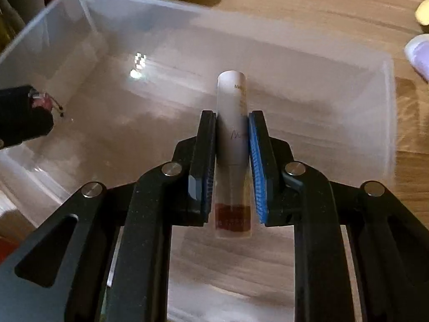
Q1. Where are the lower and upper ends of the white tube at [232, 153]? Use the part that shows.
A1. [233, 236] and [231, 70]

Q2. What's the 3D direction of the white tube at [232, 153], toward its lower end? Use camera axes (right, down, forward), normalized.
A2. (-0.01, 0.98, -0.20)

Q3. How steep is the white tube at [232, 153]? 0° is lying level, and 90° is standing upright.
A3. 7°

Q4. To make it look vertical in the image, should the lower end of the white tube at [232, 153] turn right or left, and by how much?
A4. Turn it left by 1°

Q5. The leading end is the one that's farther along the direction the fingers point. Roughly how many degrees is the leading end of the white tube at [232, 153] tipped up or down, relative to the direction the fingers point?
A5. Up by 41°

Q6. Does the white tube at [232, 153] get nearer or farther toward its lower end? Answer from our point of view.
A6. Nearer

